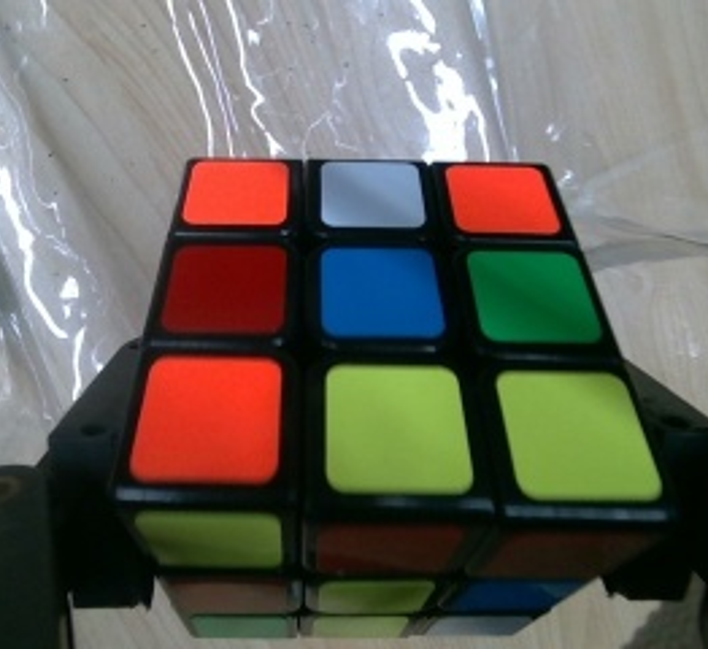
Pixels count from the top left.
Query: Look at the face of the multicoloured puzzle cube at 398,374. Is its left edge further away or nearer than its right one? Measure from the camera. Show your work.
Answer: Normal (right, down, forward): [0.08, -0.61, -0.79]
Result: Nearer.
